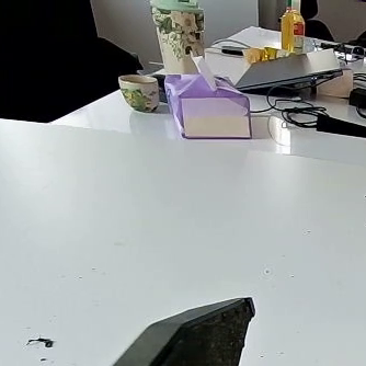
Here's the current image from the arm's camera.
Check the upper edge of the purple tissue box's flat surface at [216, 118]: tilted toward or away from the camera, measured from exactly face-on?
toward the camera
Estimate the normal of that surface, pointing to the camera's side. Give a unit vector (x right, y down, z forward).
(0.07, 0.32, -0.94)
